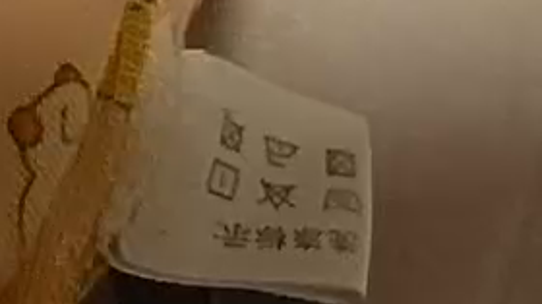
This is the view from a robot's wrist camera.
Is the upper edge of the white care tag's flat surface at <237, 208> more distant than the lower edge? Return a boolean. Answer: true
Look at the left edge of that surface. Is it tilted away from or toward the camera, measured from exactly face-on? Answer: toward the camera
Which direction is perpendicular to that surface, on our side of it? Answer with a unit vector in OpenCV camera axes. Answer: x=0.58, y=-0.41, z=-0.70
